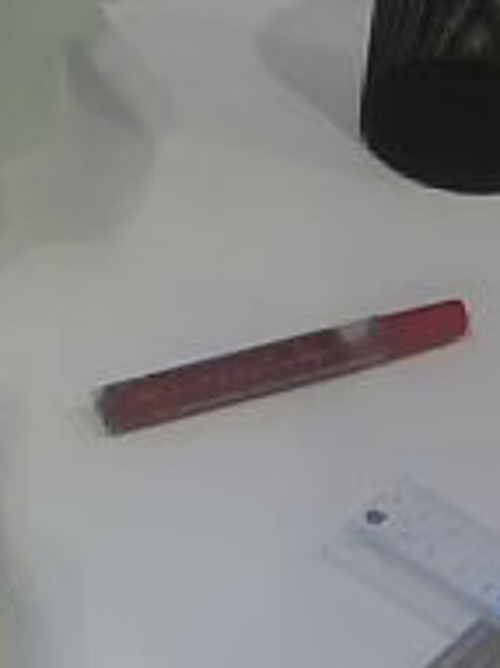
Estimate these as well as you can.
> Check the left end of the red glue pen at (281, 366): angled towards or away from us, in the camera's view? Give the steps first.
Ends: left (97, 413); right (467, 317)
Axis, right to left (right, down, forward): x=-0.88, y=0.21, z=-0.41
Result: towards
